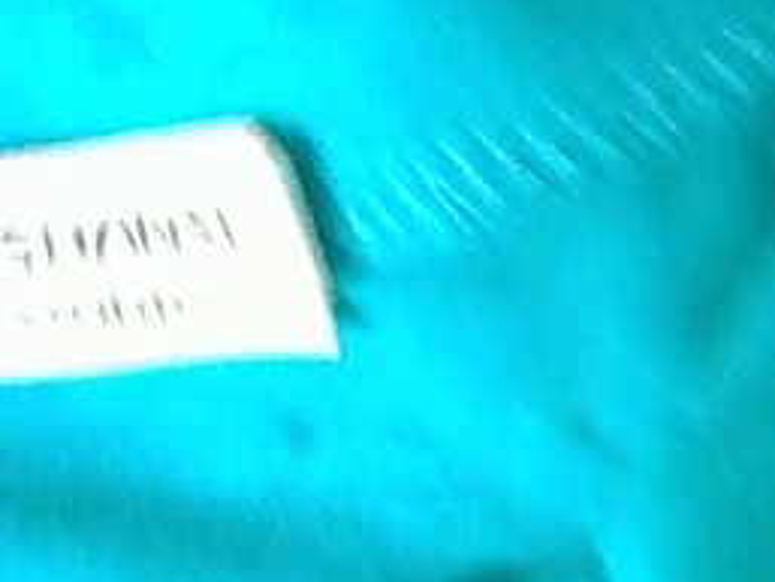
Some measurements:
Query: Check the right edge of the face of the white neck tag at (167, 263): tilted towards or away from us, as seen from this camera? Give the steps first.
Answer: Normal (right, down, forward): x=-0.64, y=0.06, z=-0.77
Result: towards
